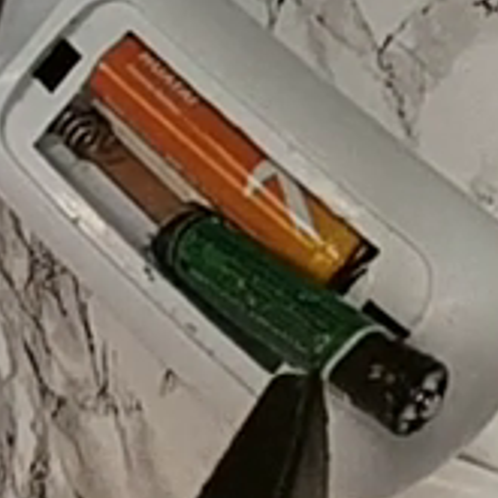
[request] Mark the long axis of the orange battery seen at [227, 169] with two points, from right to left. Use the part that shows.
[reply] [357, 276] and [102, 57]
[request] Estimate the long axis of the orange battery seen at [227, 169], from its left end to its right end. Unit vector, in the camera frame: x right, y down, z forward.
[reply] x=0.74, y=0.64, z=-0.19
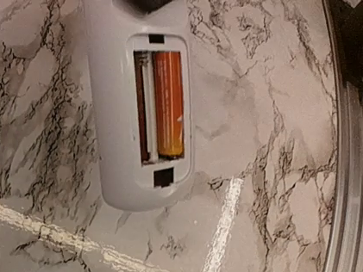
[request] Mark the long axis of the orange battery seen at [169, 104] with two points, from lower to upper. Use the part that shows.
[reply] [170, 157] and [165, 51]
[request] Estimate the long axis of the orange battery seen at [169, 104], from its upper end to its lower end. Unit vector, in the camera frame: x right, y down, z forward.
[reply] x=0.00, y=0.99, z=0.17
